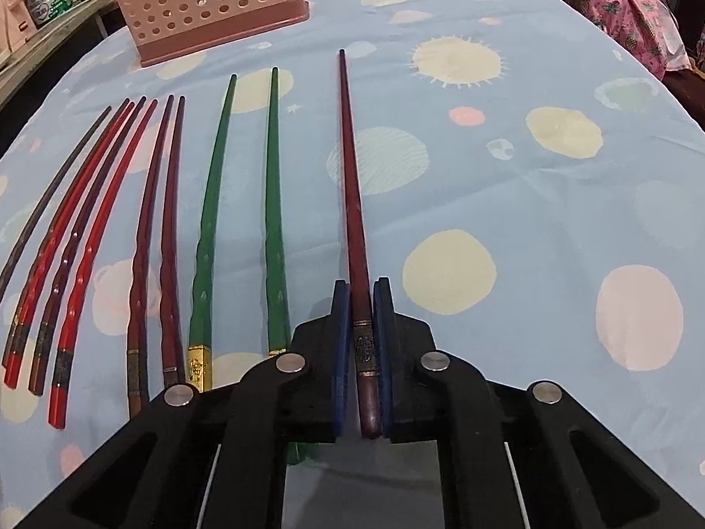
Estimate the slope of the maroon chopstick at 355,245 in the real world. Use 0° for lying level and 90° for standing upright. 3°.
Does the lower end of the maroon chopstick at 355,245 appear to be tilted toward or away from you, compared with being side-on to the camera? Toward.
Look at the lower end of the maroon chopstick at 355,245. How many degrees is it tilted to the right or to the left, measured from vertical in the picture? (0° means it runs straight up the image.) 5° right.
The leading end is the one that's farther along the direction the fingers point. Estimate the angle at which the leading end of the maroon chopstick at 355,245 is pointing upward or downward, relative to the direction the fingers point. 32° up.
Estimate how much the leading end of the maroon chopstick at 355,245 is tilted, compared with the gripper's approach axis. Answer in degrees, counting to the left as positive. 5
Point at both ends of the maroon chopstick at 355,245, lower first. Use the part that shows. 372,439 and 340,49
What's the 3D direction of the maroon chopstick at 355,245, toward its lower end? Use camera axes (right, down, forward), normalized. x=0.06, y=0.83, z=-0.55
